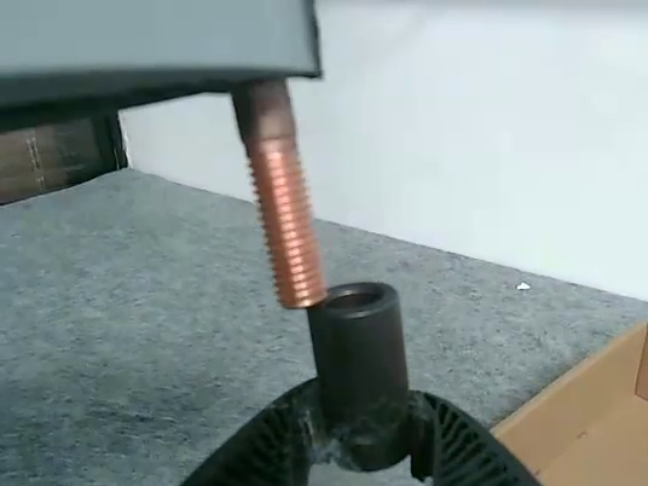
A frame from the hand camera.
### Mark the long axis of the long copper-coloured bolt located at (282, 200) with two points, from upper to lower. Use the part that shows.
(255, 83) and (307, 307)

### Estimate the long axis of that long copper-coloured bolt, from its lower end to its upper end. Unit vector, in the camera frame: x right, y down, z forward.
(-0.21, -0.98, 0.06)

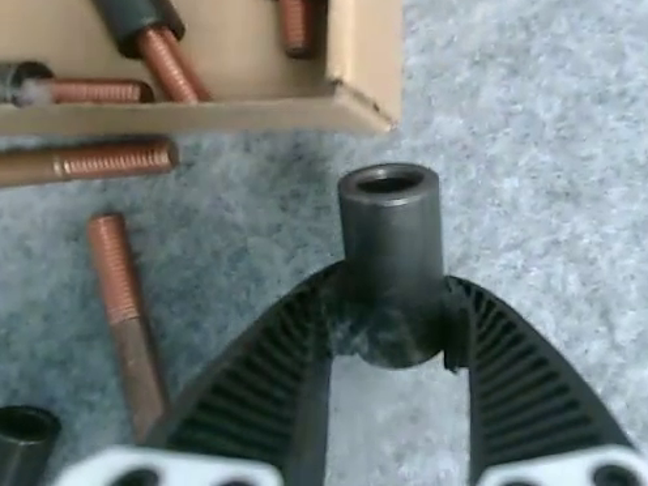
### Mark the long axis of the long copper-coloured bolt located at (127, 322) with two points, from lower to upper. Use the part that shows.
(155, 433) and (101, 215)

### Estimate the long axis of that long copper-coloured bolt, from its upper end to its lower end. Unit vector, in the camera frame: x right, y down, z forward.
(0.28, 0.96, -0.05)

